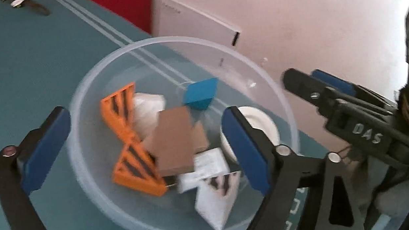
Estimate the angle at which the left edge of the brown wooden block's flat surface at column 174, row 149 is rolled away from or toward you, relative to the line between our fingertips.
away by 14°
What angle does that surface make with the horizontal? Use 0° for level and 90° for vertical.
21°
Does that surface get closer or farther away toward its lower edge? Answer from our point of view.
closer
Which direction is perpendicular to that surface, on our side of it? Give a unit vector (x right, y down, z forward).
(-0.07, -0.66, -0.74)
